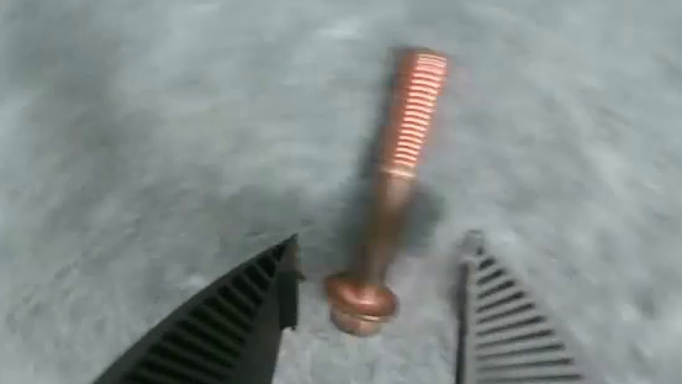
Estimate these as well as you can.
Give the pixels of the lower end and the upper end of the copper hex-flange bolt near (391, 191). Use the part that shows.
(355, 334) and (427, 50)
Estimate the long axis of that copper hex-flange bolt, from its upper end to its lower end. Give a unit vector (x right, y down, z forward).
[-0.20, 0.90, 0.39]
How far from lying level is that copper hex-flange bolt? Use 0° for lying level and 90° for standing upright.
2°.
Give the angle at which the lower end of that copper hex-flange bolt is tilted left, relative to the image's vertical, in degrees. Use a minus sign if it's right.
14
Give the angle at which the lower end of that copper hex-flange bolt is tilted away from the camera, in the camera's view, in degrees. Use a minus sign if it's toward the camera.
23
